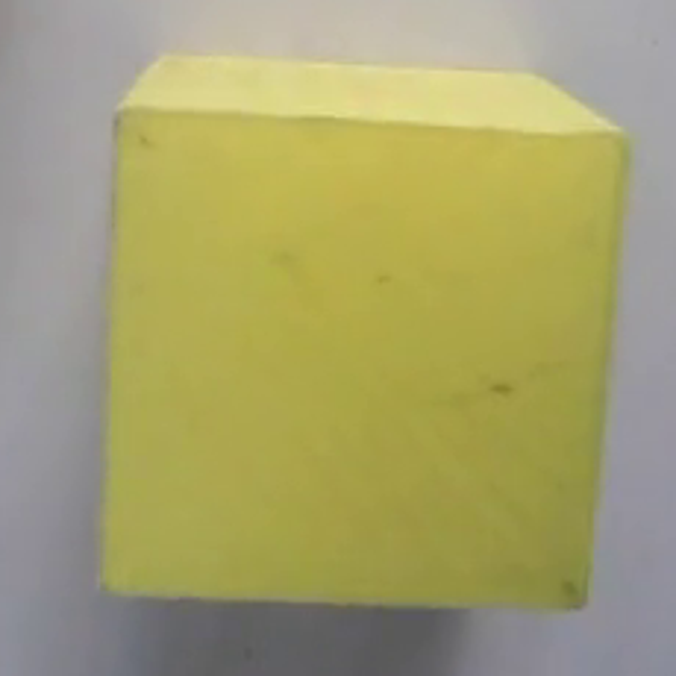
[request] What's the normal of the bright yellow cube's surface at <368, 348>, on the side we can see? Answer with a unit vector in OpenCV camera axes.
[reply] x=0.05, y=0.26, z=-0.96
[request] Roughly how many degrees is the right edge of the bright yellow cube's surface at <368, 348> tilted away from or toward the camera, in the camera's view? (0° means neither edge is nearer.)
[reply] 4° away
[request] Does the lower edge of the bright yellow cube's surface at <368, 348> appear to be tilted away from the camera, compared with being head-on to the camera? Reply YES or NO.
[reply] YES
